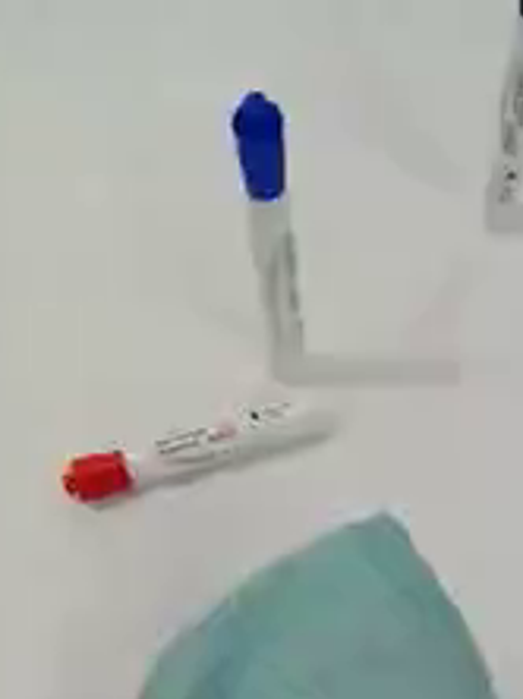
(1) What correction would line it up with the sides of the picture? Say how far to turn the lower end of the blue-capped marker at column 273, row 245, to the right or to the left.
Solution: Turn it 7° left.
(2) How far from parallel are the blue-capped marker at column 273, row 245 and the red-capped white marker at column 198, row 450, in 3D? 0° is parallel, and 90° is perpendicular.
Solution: 90°.
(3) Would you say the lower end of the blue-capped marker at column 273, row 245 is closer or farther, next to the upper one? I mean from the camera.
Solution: Farther.
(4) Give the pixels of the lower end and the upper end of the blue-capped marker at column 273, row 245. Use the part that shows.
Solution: column 289, row 375 and column 253, row 92
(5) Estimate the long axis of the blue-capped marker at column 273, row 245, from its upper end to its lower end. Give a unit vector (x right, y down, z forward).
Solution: (0.11, 0.65, 0.75)
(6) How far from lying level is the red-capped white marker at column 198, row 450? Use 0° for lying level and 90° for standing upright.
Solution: 1°.
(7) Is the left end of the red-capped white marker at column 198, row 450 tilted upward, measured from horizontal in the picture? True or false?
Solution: False.
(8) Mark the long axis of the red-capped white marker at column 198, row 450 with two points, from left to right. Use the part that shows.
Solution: column 66, row 490 and column 330, row 410
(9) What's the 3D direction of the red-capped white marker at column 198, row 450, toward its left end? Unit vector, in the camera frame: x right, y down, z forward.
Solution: (-0.96, 0.27, -0.09)
